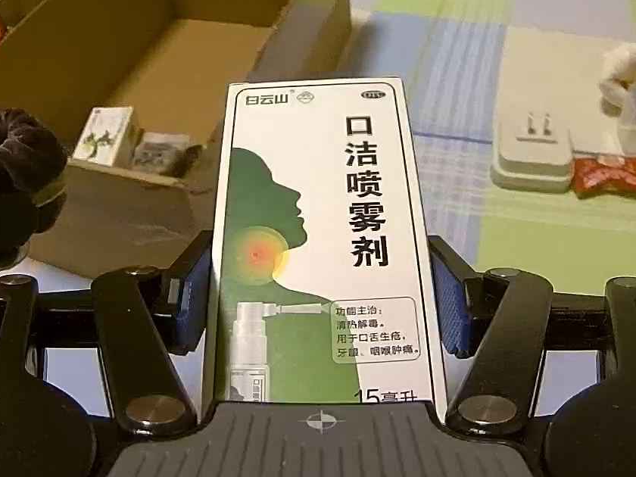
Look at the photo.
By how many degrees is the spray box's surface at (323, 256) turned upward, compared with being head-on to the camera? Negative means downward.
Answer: 26
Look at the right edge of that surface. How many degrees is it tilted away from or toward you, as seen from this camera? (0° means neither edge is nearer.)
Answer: 3° toward
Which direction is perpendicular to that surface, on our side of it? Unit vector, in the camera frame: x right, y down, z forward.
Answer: x=-0.05, y=-0.46, z=-0.89
